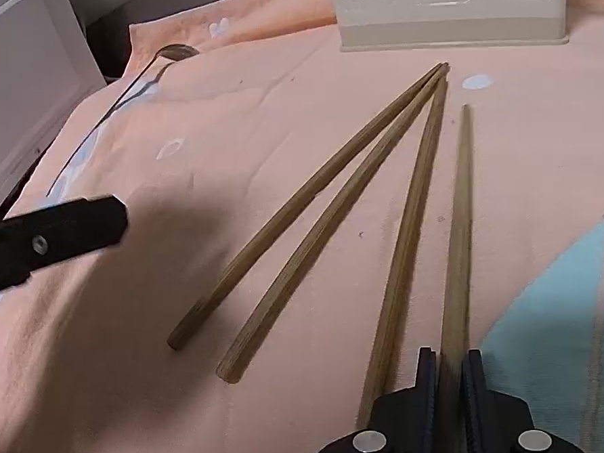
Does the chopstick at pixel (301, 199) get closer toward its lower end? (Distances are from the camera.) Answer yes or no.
yes
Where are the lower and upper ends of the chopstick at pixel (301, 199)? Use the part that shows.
(173, 349) and (445, 64)
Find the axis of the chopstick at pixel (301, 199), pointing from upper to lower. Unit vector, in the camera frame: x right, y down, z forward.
(-0.62, 0.68, -0.39)
